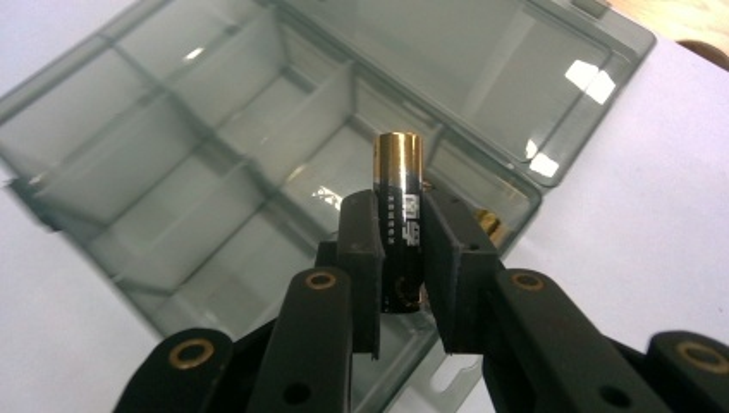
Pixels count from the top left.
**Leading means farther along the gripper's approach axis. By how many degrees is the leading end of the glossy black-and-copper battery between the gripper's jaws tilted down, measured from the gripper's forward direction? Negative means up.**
-67

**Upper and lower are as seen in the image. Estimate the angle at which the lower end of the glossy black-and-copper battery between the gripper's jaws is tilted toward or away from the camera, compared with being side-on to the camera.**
Toward by 3 degrees.

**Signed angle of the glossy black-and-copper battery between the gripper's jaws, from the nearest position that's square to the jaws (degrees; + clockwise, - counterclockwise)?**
0

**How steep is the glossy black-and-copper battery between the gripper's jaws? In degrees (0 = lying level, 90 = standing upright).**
13 degrees.

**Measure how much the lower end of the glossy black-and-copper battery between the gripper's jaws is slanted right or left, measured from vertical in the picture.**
0 degrees.

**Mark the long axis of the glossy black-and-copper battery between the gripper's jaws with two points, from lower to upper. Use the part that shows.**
(401, 312) and (401, 133)

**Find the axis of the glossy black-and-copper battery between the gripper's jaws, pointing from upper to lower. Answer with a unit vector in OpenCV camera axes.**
(-0.01, 1.00, -0.09)

